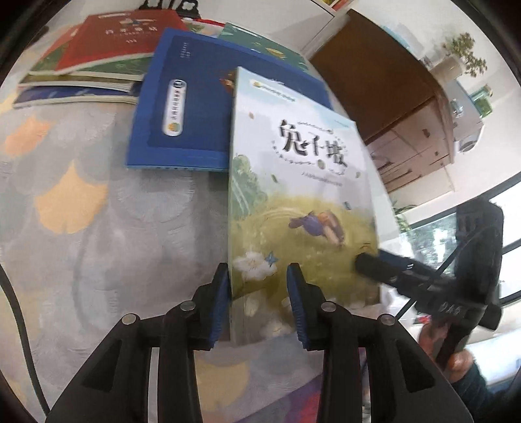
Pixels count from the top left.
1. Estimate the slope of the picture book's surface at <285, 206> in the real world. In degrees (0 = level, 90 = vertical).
8°.
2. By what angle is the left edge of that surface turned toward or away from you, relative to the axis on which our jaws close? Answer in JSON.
{"direction": "toward", "degrees": 28}
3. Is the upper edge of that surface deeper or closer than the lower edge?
Deeper.
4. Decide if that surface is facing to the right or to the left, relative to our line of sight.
Right.
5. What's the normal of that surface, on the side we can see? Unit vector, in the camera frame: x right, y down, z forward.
[0.48, -0.20, -0.85]
